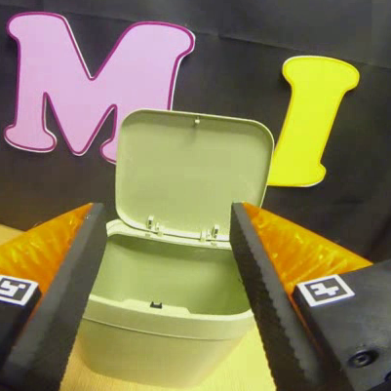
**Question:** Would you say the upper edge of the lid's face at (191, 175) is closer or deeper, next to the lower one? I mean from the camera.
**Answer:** Closer.

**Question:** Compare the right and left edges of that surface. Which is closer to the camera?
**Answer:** The right edge.

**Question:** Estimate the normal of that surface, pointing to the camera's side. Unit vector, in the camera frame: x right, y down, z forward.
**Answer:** x=-0.13, y=0.48, z=-0.87

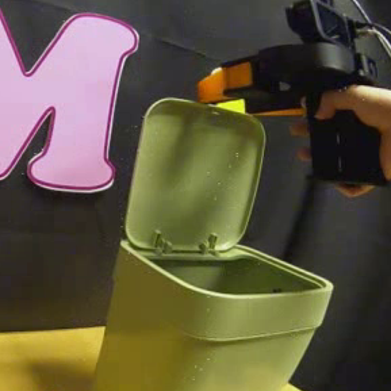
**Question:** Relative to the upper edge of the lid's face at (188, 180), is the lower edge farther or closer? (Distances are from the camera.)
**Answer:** Farther.

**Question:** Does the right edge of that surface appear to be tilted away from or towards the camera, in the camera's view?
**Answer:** Away from the camera.

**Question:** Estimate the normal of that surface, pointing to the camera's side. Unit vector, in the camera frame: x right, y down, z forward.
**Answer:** x=0.60, y=0.22, z=-0.77

